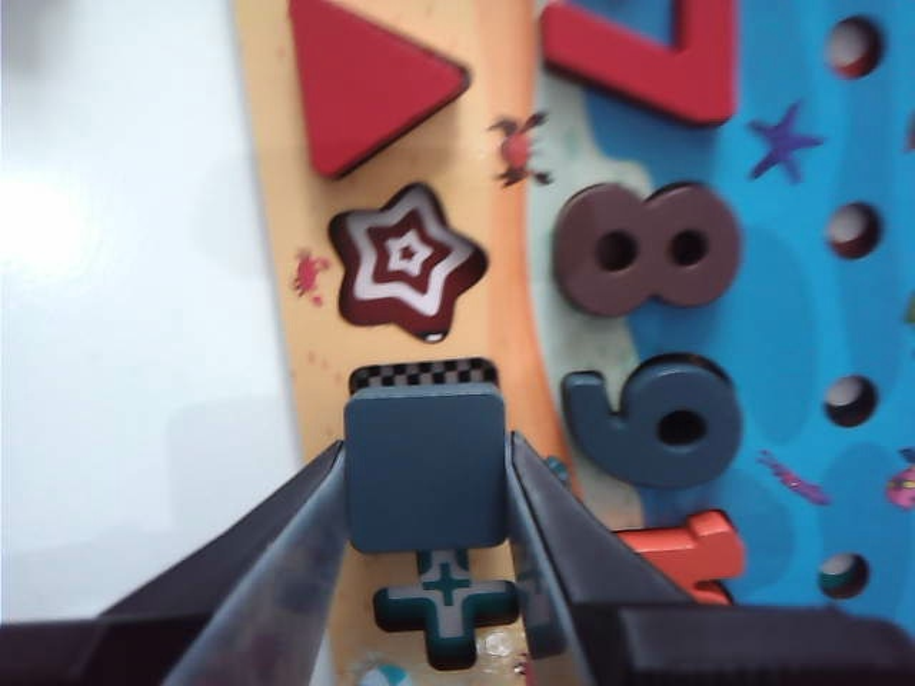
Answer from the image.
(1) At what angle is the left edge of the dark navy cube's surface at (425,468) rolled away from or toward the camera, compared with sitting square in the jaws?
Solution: 1° away from the camera
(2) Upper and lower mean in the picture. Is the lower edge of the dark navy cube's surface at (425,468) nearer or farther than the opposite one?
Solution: farther
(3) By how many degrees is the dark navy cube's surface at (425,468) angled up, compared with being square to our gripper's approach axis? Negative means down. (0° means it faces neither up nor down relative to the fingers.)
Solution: 19
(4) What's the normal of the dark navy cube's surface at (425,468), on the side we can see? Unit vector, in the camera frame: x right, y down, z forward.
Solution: (0.01, 0.09, -1.00)
